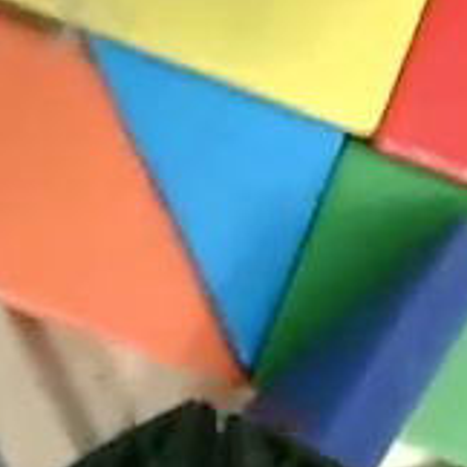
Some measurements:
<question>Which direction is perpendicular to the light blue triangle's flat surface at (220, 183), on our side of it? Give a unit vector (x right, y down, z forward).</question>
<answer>(-0.02, 0.20, -0.98)</answer>
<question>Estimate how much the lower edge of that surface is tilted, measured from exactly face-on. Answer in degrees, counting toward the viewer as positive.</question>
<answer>-9</answer>
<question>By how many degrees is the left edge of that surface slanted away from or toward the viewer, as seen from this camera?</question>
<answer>Away by 2°</answer>
